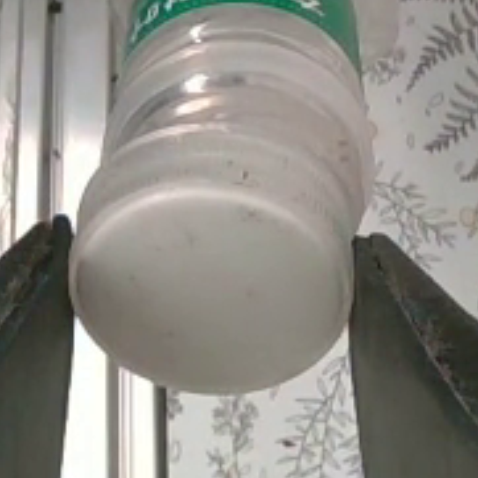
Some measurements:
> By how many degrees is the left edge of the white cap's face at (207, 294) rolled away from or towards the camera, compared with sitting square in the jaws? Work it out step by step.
Normal (right, down, forward): (0.00, 0.58, -0.81)
Line between the fingertips: (1.00, 0.00, 0.01)
Result: 0 degrees
